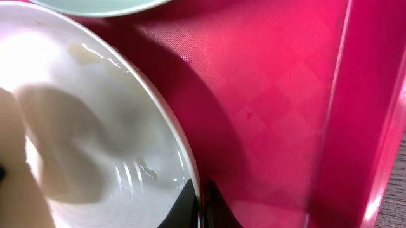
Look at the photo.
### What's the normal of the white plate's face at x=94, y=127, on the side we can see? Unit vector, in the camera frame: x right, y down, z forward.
[-0.27, 0.23, -0.94]

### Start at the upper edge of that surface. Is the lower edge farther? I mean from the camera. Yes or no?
Yes

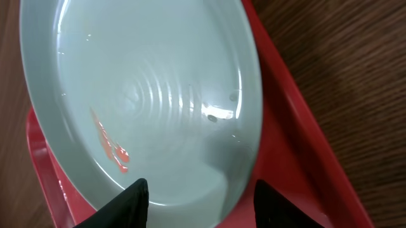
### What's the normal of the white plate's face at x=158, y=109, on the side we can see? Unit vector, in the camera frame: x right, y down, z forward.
[-0.50, 0.19, -0.85]

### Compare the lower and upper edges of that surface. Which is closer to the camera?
The upper edge

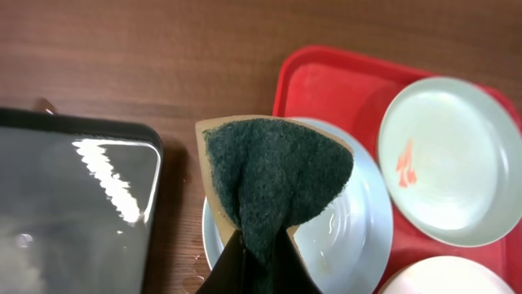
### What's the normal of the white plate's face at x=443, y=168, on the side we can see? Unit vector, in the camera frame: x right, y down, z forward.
[0.14, -0.20, -0.97]

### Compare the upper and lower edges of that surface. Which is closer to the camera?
The lower edge

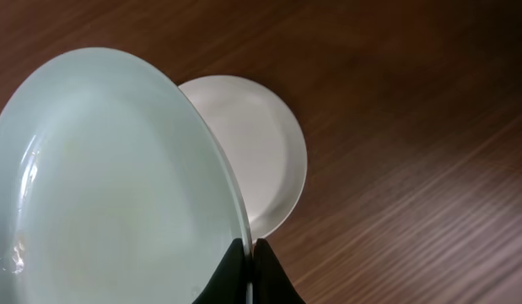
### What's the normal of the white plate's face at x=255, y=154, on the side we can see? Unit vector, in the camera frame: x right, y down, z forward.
[0.02, -0.03, -1.00]

